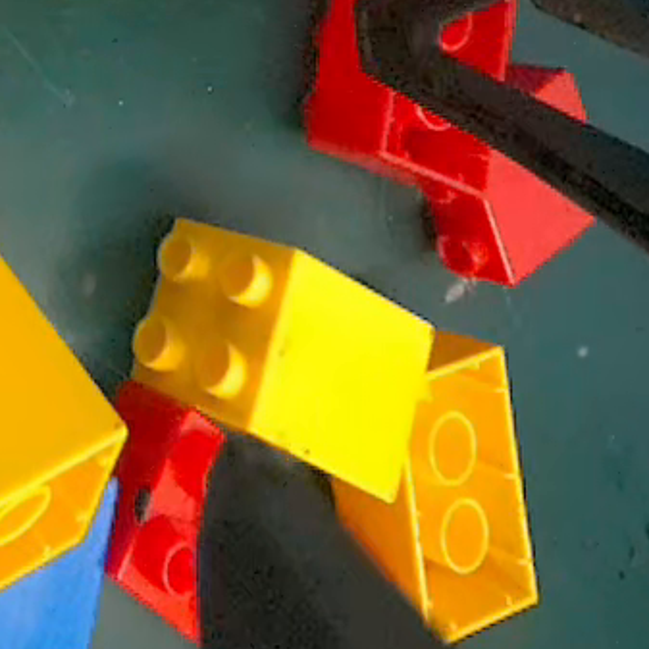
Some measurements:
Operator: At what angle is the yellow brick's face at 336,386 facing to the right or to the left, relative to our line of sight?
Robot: 47 deg right
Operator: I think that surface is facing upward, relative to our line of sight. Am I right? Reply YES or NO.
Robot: NO
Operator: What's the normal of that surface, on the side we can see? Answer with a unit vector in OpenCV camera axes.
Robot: x=0.71, y=0.20, z=-0.67
